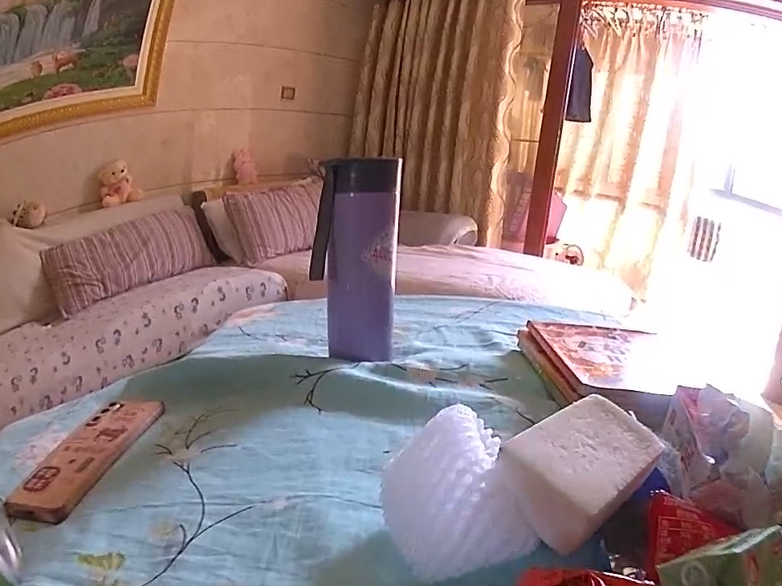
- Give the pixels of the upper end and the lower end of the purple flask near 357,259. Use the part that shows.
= 357,157 and 361,362
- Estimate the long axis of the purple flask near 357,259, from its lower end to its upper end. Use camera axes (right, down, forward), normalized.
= (-0.03, -0.98, -0.21)
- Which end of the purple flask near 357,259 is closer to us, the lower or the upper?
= Upper
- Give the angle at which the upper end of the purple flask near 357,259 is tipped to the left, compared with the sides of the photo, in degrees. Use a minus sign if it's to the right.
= 1
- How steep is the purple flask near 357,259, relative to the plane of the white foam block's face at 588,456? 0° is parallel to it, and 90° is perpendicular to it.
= 75°
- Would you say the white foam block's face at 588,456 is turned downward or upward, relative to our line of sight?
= Up
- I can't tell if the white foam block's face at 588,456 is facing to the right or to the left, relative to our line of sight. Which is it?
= Right
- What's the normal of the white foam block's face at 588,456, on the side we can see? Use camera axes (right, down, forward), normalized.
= (0.10, -0.90, -0.42)
